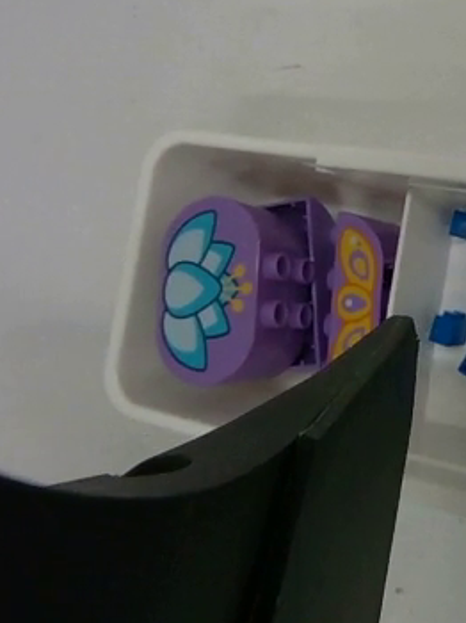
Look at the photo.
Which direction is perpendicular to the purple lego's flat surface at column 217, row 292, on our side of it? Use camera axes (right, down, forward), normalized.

[-0.57, -0.05, -0.82]

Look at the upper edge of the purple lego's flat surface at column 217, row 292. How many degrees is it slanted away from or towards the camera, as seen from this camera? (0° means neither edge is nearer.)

6° away from the camera

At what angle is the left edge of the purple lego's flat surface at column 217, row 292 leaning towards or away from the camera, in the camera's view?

36° away from the camera

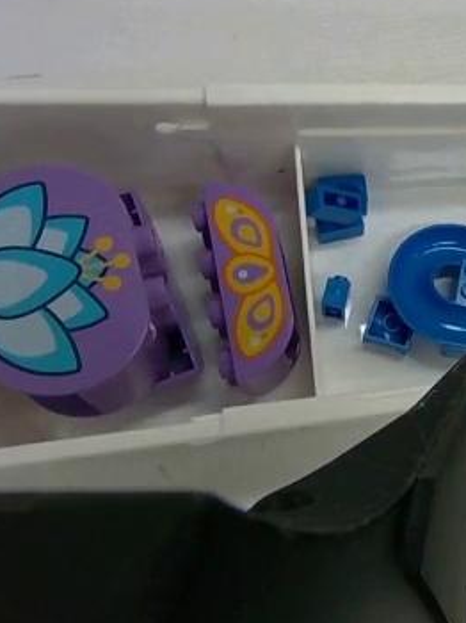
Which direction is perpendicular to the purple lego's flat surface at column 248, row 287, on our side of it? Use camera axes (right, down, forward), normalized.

[-0.16, -0.25, -0.96]

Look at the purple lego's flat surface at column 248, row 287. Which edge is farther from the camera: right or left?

the left edge

